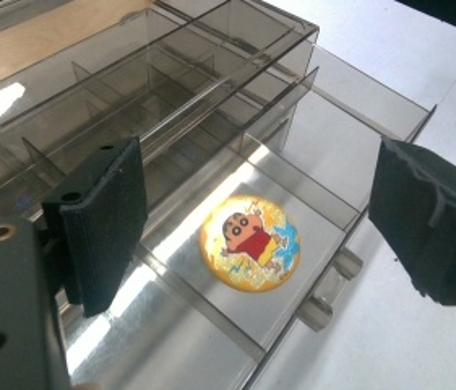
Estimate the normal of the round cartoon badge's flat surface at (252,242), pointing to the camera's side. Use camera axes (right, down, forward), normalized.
x=0.11, y=-0.51, z=-0.85

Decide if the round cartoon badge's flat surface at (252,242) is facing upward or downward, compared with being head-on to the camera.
upward

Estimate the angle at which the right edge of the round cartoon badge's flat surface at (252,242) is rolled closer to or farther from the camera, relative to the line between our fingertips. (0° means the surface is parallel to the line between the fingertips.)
farther from the camera by 7 degrees

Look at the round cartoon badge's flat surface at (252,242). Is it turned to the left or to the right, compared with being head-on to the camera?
to the right

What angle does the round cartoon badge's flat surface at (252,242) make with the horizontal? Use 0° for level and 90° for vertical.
4 degrees

